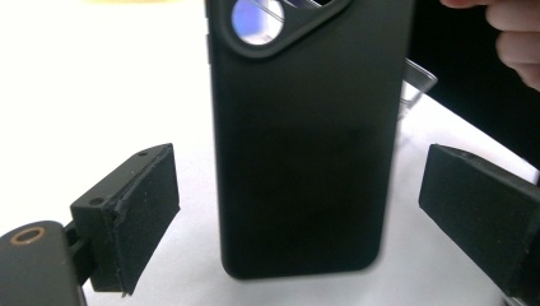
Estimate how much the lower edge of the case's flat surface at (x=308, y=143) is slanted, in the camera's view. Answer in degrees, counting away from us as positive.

13

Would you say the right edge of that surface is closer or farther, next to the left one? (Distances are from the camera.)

farther

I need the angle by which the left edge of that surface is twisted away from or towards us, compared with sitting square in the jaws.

towards us by 7 deg

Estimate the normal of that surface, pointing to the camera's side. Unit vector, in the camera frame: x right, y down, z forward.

x=0.13, y=0.24, z=-0.96

